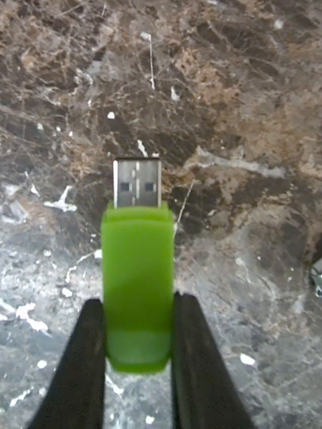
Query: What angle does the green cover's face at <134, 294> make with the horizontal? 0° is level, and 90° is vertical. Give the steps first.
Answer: Normal (right, down, forward): (0.09, 0.34, -0.94)
Up: (0.12, 0.24, -0.96)
Result: 6 deg.
